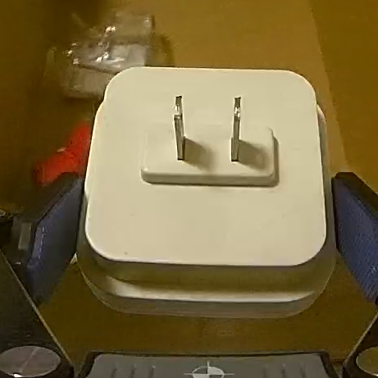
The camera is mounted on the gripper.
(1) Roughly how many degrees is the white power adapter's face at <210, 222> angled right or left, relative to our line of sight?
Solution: 2° left
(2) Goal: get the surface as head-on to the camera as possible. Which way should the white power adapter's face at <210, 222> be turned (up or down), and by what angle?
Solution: turn it 26° down
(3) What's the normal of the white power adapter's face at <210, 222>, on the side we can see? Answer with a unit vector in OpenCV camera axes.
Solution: [-0.05, -0.48, -0.87]
